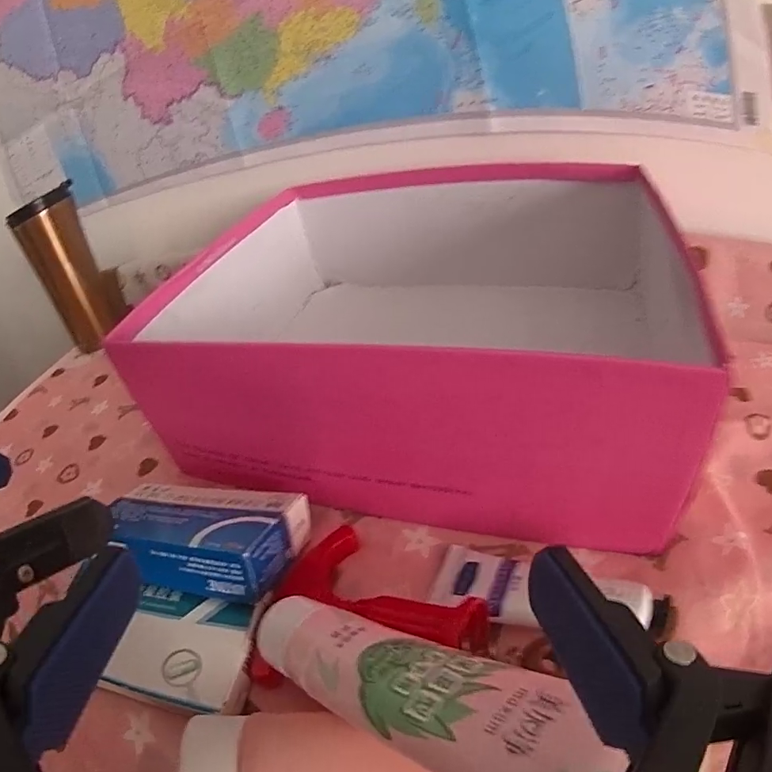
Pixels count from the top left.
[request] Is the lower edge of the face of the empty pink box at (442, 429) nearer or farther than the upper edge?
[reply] Farther.
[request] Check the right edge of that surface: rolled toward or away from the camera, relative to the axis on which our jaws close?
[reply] Toward.
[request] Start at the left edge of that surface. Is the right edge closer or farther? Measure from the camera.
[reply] Closer.
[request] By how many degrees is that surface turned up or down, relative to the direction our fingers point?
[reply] 33° down.
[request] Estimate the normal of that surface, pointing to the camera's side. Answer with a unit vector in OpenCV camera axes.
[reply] [-0.33, 0.64, -0.70]
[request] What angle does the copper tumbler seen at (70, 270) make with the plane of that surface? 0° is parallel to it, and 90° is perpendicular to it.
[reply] 1°.
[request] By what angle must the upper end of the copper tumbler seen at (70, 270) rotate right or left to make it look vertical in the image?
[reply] Turn it 26° right.
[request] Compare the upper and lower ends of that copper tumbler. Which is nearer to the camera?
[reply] Upper.
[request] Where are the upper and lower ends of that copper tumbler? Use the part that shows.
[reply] (36, 196) and (108, 343)
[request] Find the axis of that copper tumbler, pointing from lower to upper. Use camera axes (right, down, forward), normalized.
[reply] [-0.14, -0.75, -0.65]
